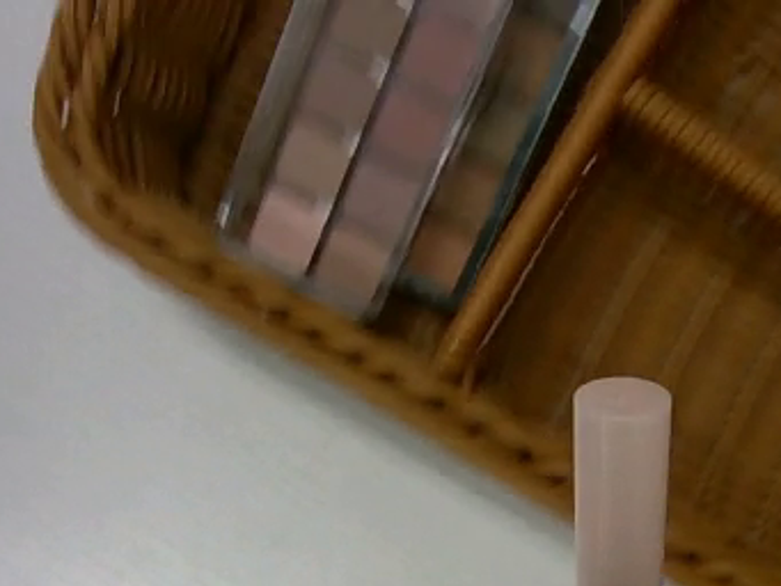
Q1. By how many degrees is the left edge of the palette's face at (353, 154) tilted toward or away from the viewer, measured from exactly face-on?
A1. 12° away

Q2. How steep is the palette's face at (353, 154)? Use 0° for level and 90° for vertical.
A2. 6°

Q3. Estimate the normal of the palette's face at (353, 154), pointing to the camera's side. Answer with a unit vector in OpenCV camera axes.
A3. [-0.18, 0.02, -0.98]

